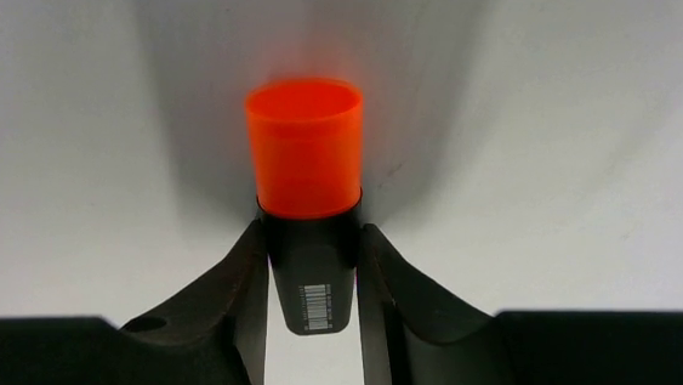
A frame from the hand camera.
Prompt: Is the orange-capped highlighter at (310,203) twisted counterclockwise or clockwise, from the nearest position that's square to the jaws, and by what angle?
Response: 1 deg clockwise

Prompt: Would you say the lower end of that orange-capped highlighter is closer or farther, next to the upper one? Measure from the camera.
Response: farther

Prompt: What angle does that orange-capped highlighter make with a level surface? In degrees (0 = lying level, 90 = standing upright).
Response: 2 deg

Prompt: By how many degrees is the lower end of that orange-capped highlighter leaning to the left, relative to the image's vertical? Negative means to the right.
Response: 0

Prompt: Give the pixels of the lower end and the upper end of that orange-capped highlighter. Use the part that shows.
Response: (310,333) and (311,78)

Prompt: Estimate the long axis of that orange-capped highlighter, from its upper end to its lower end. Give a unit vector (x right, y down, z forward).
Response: [-0.05, 0.71, 0.70]

